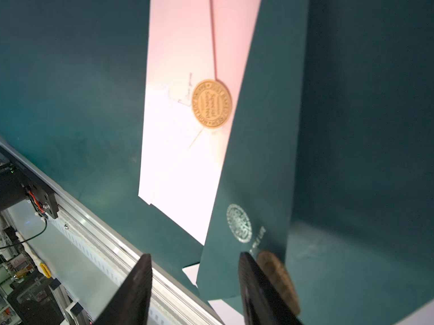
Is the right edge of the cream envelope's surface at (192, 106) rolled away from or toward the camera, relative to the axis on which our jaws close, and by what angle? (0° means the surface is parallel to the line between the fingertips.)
31° toward
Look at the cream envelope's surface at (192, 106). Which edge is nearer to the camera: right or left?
right
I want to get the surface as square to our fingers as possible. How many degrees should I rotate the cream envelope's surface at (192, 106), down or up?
turn it 1° up
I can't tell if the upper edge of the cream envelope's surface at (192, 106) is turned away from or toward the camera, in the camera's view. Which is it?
toward
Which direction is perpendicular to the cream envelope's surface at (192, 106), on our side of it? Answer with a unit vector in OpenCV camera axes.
(-0.42, 0.41, -0.81)
